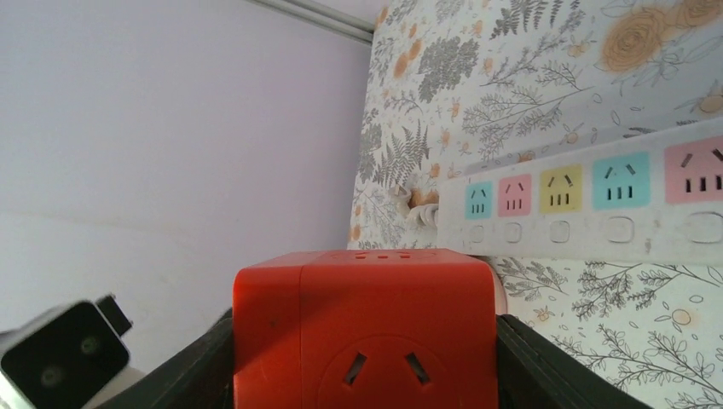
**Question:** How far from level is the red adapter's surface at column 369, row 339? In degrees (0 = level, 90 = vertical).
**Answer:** 64°

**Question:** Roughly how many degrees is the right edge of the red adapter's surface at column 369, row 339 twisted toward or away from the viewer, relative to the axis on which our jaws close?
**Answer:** Away by 2°

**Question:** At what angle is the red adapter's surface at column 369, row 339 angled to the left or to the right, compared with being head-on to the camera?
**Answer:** Right by 1°

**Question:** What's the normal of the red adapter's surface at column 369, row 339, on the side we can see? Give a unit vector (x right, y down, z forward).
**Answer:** (-0.01, -0.10, -0.99)

